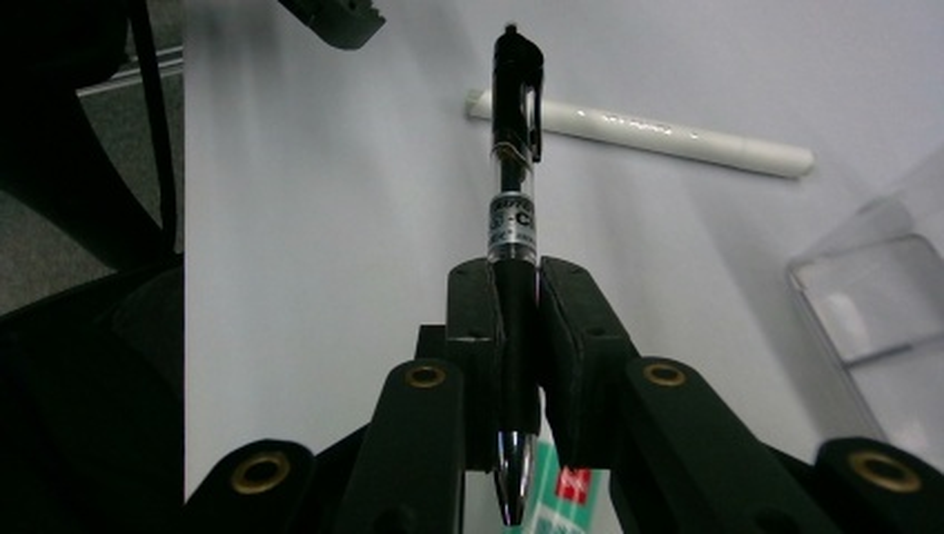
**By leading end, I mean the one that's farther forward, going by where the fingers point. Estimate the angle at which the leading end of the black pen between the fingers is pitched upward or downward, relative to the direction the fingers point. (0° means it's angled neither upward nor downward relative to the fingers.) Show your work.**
Ends: upper <513, 25>; lower <518, 524>
Axis, lower to upper (right, down, forward): x=0.03, y=-0.89, z=0.45
Fingers: x=-0.01, y=-0.31, z=0.95
Result: up by 45°

